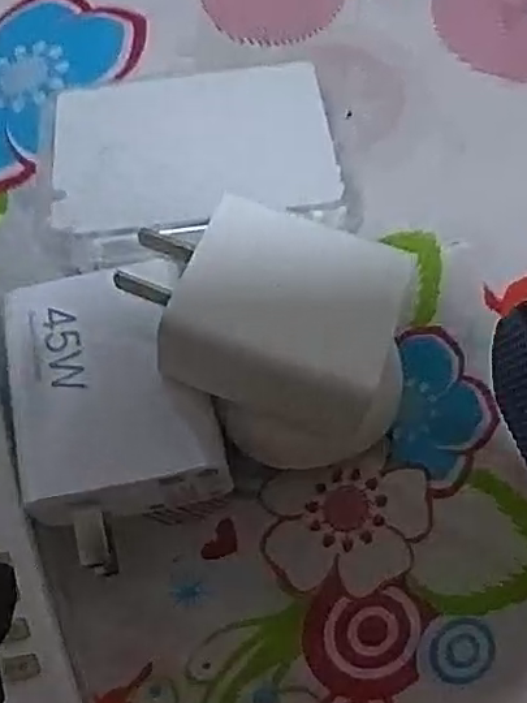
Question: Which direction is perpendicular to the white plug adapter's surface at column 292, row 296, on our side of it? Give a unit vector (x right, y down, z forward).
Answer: [0.07, -0.36, -0.93]

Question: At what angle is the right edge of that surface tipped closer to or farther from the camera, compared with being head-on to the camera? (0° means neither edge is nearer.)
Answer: farther by 6 deg

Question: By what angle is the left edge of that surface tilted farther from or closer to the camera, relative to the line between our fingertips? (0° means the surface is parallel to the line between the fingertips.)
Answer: closer by 1 deg

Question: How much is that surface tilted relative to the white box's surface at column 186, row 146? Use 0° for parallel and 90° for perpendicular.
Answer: 6 deg

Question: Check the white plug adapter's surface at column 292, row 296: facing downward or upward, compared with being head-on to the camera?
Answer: up

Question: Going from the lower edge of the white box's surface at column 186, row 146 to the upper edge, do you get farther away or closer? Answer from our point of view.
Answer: farther away

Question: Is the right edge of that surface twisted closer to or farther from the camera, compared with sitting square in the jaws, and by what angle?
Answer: closer by 5 deg

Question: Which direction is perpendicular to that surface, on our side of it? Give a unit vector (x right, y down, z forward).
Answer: [-0.04, -0.38, -0.92]

